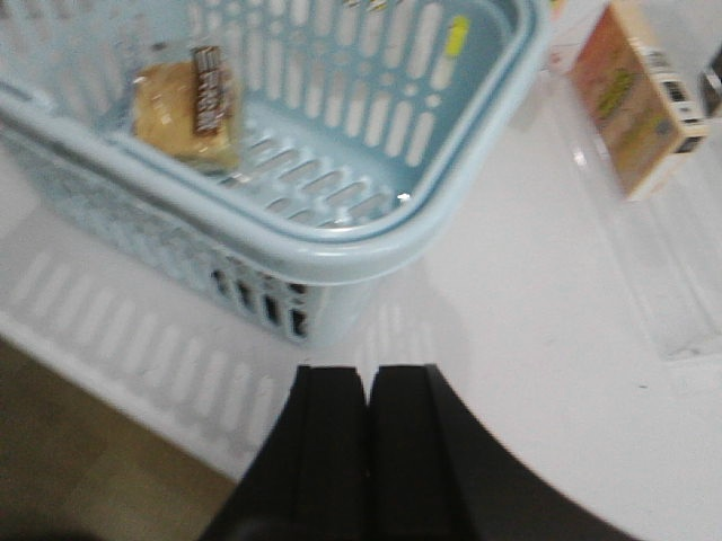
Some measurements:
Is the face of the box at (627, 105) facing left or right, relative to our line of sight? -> left
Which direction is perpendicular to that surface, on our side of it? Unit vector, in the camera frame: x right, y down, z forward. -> (-0.98, 0.08, -0.18)
